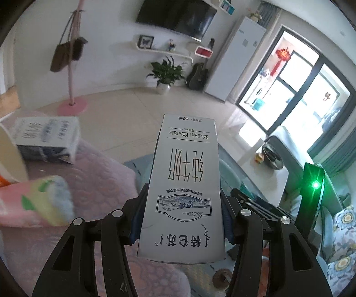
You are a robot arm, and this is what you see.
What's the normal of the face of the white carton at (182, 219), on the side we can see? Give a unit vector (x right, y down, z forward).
(0.03, -0.67, -0.74)

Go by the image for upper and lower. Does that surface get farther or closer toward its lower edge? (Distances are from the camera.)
Closer

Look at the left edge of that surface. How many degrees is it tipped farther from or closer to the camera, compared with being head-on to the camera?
Closer by 3 degrees

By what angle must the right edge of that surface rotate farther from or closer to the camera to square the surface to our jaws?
Turn it closer to the camera by 2 degrees

